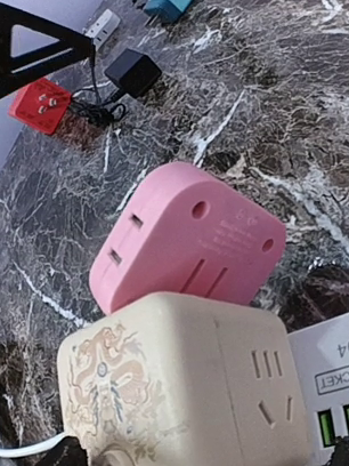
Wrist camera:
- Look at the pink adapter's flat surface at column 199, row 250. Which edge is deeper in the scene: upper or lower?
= The lower edge.
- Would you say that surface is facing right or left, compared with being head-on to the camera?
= Right.
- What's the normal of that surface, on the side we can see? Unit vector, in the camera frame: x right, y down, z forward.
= x=0.52, y=0.47, z=-0.71
